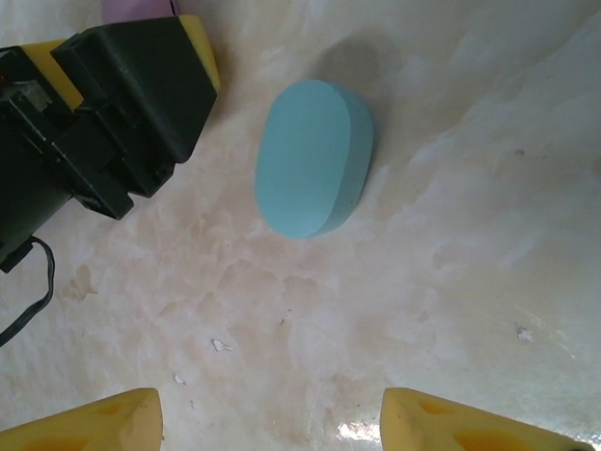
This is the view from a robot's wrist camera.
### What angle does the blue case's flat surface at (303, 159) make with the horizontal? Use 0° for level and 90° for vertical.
1°

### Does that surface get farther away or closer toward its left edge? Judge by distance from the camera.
farther away

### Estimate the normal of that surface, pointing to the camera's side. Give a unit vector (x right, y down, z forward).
[-0.57, 0.07, -0.82]

